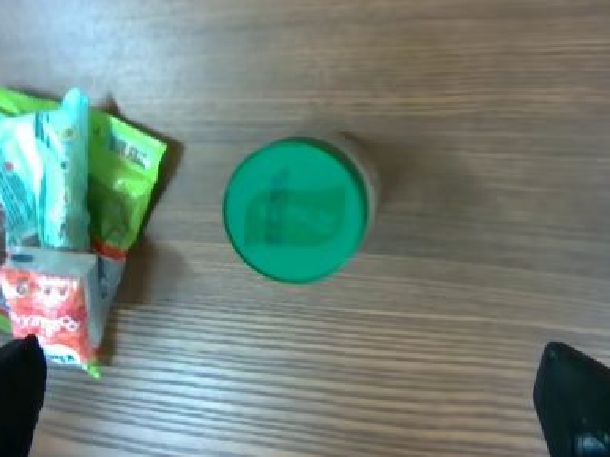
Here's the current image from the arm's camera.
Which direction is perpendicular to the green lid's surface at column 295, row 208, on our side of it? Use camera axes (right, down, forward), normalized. x=-0.21, y=0.23, z=-0.95
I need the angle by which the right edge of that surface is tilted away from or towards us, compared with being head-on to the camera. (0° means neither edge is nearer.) 14° towards
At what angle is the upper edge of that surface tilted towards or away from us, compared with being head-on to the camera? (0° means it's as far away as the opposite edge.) 11° towards
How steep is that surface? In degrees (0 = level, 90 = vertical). 0°
